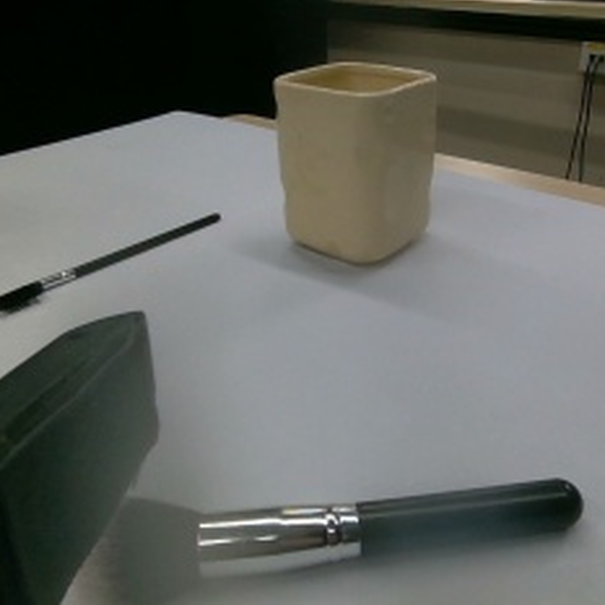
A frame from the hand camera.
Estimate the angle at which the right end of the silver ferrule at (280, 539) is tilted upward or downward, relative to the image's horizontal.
7 degrees up.
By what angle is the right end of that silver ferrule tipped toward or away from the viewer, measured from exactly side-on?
6 degrees toward.
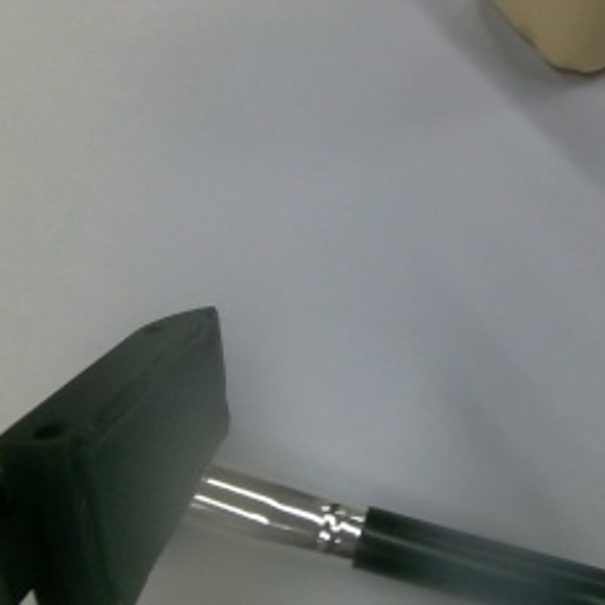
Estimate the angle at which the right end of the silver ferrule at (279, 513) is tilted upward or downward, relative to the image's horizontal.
17 degrees down.
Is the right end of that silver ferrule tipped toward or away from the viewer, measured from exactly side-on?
Toward.
